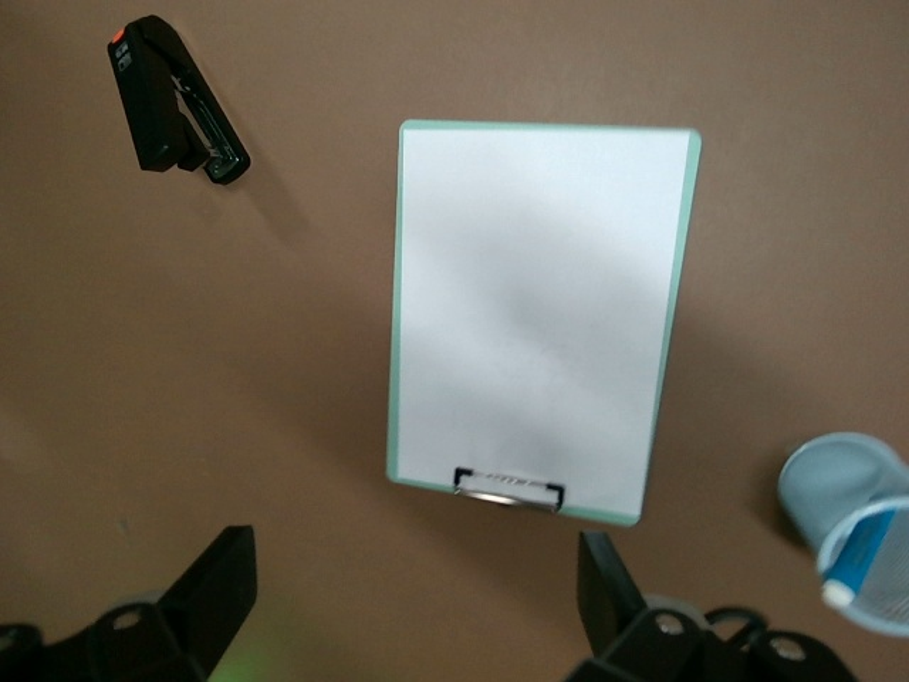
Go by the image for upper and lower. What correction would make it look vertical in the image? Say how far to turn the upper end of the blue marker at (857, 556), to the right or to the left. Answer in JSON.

{"turn": "left", "degrees": 30}

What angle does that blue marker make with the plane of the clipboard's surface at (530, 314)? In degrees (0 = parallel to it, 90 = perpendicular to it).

50 degrees

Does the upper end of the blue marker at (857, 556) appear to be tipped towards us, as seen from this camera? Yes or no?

no

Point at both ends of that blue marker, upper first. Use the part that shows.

(886, 506) and (829, 605)

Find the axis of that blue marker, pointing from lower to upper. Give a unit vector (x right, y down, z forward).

(0.75, -0.42, 0.52)

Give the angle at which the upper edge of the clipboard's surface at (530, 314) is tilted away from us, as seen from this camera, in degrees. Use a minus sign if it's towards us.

-10

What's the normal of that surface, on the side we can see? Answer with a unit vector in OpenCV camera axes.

(-0.26, 0.21, -0.94)

